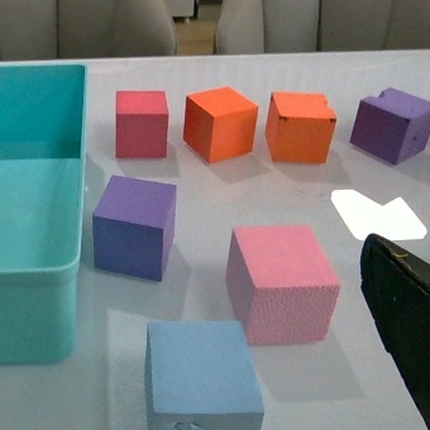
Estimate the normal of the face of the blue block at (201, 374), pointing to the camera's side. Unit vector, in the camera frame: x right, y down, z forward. x=0.10, y=-0.76, z=-0.64
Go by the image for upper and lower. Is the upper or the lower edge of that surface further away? The upper edge
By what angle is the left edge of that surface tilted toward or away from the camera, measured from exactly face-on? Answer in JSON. {"direction": "toward", "degrees": 7}
